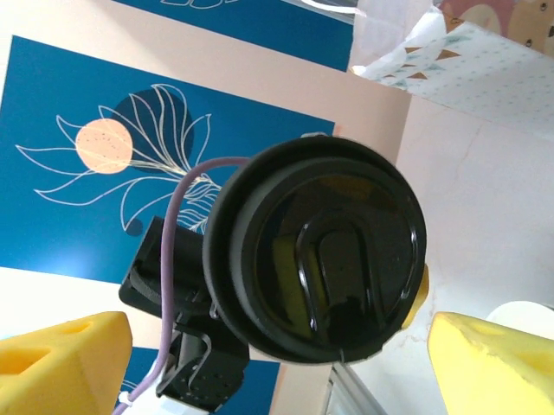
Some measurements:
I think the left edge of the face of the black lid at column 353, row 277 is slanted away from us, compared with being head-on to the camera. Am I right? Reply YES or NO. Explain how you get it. Normal (right, down, forward): x=0.27, y=0.05, z=-0.96
Result: NO
